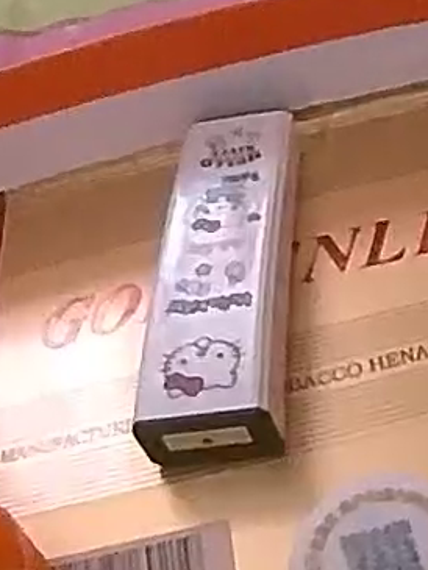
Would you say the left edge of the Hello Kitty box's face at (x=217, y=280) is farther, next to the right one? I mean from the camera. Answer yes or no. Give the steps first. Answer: Normal (right, down, forward): x=-0.29, y=-0.67, z=-0.68
Result: yes
